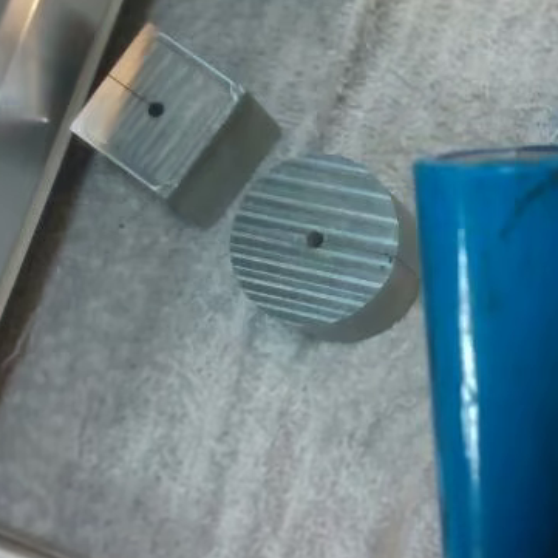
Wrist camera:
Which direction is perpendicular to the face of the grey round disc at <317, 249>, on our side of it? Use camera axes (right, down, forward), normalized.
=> (-0.38, -0.18, -0.91)
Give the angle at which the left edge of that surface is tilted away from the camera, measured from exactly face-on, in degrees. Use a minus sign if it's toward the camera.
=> 21
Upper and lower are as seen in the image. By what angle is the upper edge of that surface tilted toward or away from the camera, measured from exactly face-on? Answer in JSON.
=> {"direction": "away", "degrees": 13}
